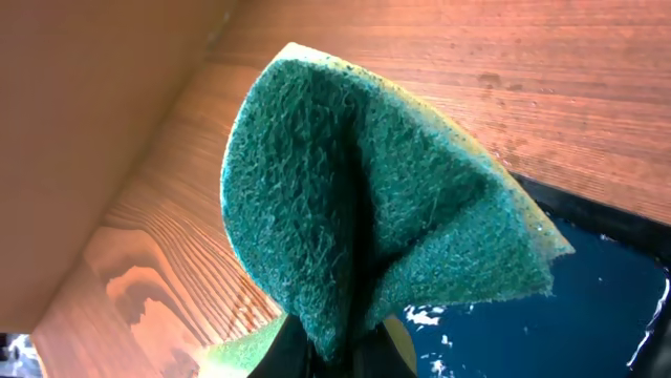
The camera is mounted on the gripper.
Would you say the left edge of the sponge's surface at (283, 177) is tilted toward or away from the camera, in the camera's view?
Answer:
Away from the camera.
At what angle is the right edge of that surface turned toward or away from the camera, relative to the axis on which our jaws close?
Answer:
12 degrees toward the camera.
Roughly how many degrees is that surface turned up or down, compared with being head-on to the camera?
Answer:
12 degrees down.
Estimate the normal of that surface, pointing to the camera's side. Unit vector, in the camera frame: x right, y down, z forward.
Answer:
[-0.21, 0.23, -0.95]
